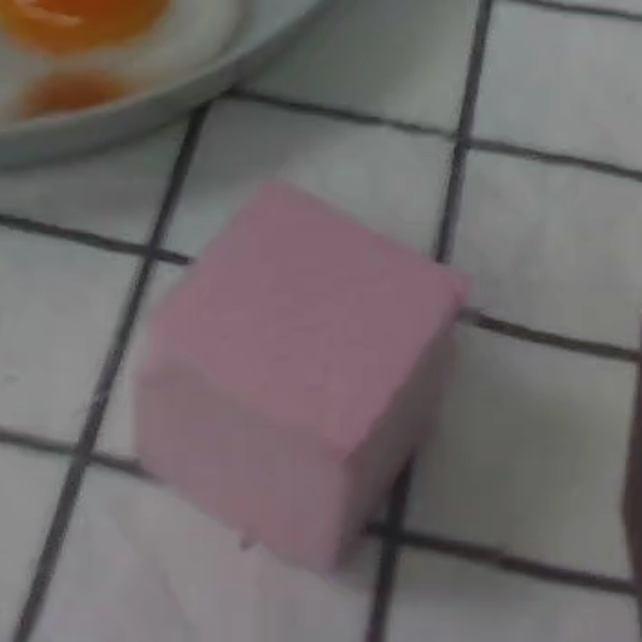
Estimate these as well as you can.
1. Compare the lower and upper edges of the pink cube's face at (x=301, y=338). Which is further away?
the upper edge
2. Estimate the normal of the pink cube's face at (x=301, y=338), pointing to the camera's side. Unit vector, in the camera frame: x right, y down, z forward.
x=0.10, y=-0.52, z=-0.85
